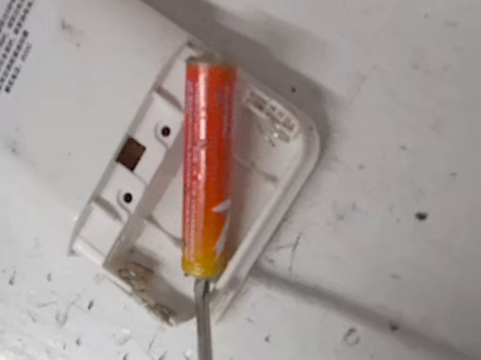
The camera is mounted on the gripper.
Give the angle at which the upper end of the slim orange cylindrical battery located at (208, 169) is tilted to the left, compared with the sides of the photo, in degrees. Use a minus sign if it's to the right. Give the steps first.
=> Ends: upper (211, 57); lower (204, 279)
Result: -2
